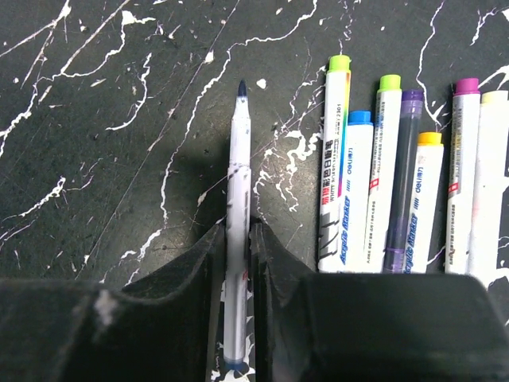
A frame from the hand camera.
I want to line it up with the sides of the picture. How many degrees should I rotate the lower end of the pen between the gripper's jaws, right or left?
Turn it right by 2 degrees.
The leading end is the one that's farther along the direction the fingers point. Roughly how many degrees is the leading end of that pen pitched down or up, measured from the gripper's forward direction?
Up by 45 degrees.
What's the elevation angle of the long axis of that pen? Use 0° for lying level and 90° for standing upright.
1 degree.
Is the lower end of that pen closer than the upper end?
No.
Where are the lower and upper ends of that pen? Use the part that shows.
<233, 368> and <242, 80>
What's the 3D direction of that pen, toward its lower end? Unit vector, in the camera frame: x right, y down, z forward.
[-0.04, 1.00, 0.09]
